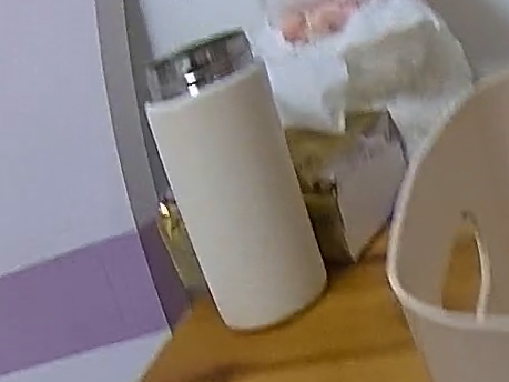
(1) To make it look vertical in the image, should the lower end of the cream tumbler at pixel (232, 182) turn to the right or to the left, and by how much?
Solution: Turn it 16° to the left.
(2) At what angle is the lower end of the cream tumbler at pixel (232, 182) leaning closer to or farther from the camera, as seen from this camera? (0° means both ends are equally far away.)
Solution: 17° farther from the camera.
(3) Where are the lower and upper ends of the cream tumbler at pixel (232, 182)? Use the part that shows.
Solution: (276, 323) and (195, 42)
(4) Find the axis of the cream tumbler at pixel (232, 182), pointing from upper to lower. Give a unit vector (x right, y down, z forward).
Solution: (0.30, 0.91, 0.30)
